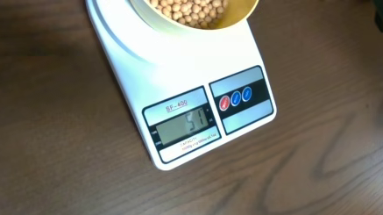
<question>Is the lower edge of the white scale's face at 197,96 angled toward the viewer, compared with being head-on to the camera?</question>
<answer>Yep.</answer>
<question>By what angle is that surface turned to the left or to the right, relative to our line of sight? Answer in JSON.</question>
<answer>{"direction": "right", "degrees": 25}</answer>
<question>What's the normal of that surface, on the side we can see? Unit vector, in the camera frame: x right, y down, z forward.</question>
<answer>x=0.39, y=-0.12, z=-0.91</answer>
